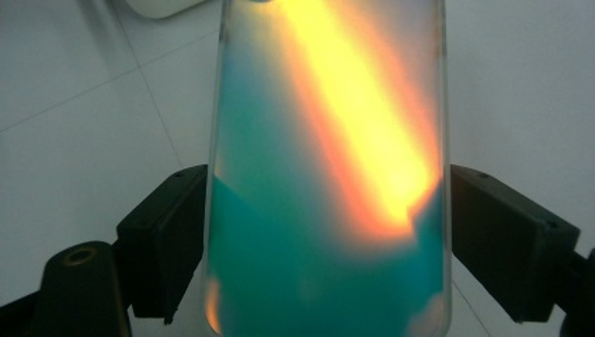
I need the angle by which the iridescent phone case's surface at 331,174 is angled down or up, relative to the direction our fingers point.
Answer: 25° up
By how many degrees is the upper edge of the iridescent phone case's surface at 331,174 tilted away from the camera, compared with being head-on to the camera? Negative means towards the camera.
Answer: 6
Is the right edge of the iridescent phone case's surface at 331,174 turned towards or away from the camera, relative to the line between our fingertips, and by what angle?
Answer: 1° towards
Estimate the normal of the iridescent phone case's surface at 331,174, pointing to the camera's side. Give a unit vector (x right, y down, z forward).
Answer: x=0.00, y=-0.12, z=-0.99
